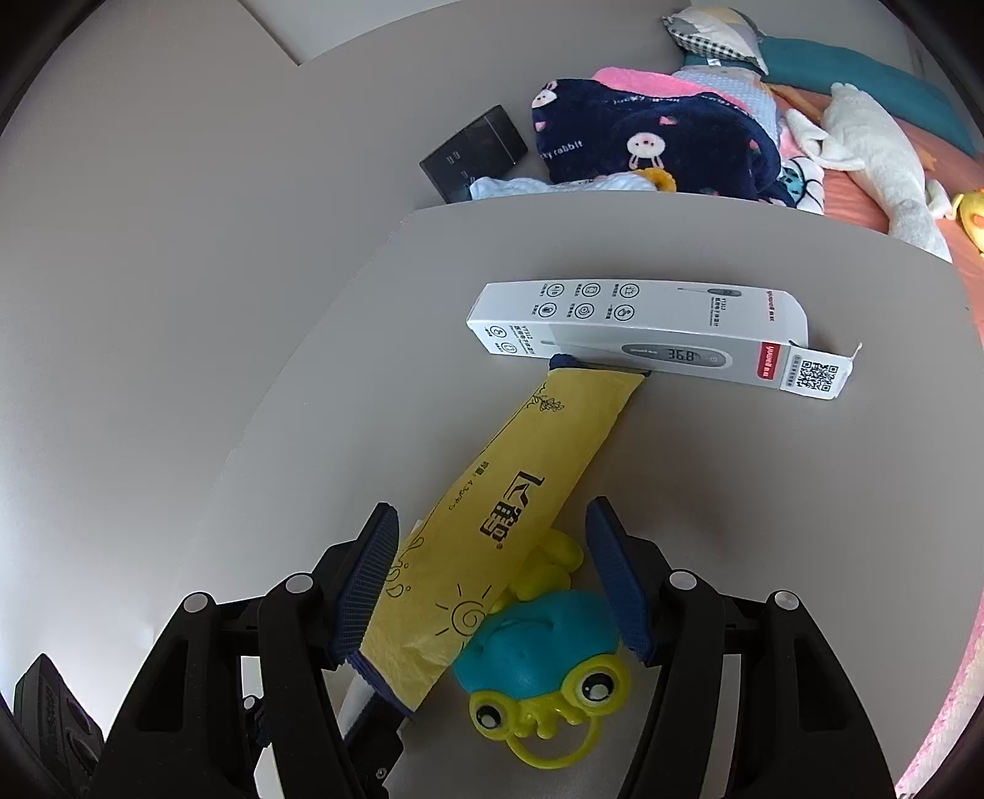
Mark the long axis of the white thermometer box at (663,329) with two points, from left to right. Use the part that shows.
(467,315) and (852,362)
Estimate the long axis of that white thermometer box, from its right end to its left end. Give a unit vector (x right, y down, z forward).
[-0.81, -0.15, 0.56]
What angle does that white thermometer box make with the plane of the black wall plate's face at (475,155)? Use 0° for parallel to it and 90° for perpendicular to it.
79 degrees.
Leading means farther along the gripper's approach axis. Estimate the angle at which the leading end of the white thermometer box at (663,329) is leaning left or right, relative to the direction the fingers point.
54 degrees left.
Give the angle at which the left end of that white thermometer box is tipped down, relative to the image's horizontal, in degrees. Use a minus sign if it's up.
-7
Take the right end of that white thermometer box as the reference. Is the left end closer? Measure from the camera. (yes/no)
No.
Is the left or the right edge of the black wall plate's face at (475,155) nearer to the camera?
Left.
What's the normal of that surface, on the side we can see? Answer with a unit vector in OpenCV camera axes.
[0.70, 0.26, -0.67]
